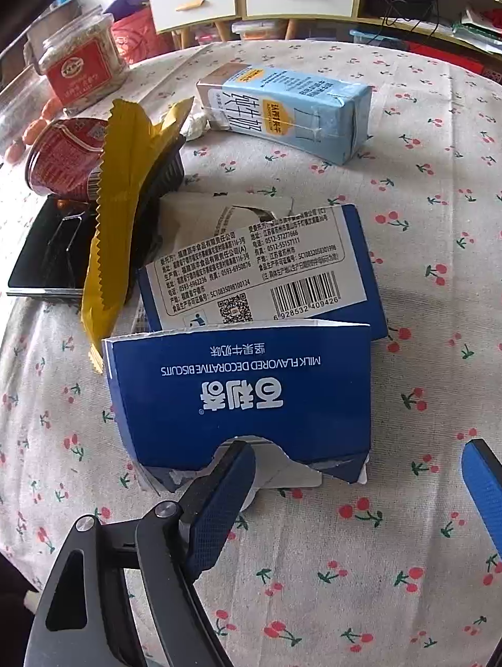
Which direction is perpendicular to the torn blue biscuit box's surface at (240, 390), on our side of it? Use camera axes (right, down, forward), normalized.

x=-0.10, y=0.13, z=-0.99

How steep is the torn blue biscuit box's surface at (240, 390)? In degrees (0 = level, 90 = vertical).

27 degrees

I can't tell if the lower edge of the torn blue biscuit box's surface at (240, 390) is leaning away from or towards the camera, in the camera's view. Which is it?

away

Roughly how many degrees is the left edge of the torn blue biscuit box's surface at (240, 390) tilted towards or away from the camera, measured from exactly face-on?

8 degrees away

